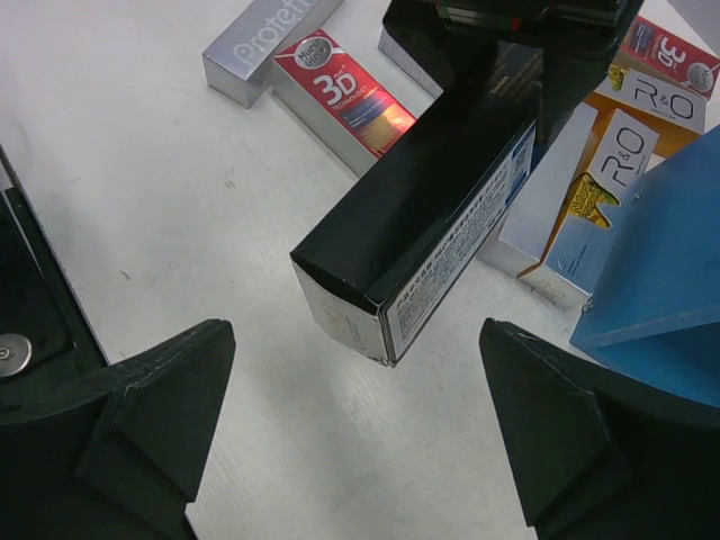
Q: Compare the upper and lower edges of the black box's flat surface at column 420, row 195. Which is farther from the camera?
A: Upper.
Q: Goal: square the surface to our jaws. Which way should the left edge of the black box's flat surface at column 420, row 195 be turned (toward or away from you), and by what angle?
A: Turn it 6 degrees toward me.
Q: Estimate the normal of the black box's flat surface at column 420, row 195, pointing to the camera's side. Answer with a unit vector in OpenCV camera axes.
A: [-0.09, -0.52, -0.85]
